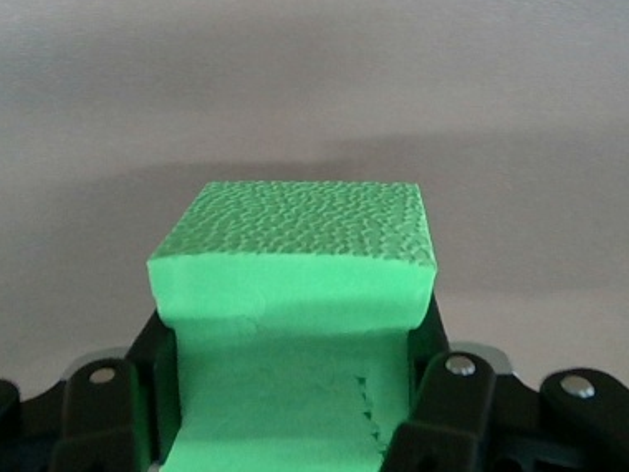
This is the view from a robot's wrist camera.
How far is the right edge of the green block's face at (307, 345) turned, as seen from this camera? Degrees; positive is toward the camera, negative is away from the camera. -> 6
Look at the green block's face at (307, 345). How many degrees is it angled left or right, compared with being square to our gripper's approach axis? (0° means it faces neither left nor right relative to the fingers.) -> 3 degrees left
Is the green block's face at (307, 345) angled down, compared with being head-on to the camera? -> yes
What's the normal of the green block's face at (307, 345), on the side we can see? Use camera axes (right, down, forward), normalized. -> (-0.08, 0.34, -0.94)
